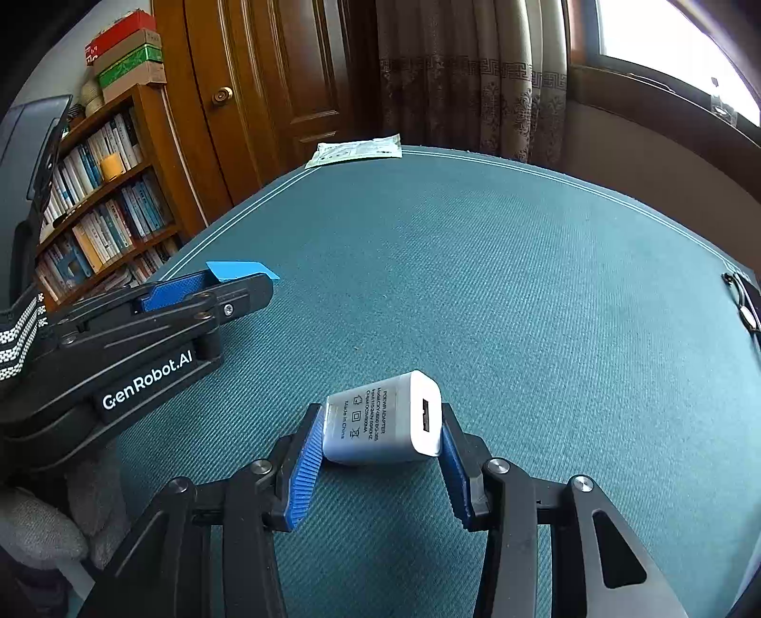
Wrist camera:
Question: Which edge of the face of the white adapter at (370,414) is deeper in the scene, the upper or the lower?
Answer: upper

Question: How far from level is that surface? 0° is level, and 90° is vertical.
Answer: 30°

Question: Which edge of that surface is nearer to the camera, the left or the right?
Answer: right

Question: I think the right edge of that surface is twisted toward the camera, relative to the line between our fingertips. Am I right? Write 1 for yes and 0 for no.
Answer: 1

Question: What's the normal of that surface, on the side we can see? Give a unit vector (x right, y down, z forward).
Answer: (-0.60, -0.56, -0.58)

